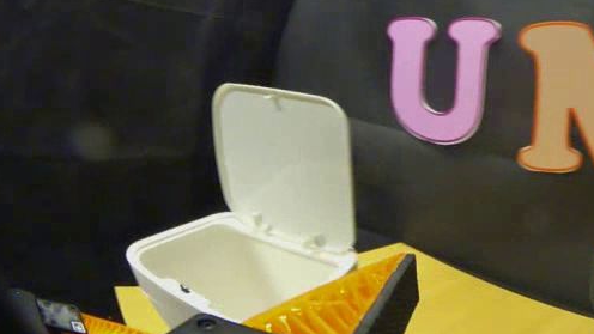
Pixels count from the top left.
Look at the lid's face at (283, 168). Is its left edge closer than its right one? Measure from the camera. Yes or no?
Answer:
no
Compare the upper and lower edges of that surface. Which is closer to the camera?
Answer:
upper
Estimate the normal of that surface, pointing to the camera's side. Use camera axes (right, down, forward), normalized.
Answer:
[-0.59, 0.29, -0.75]
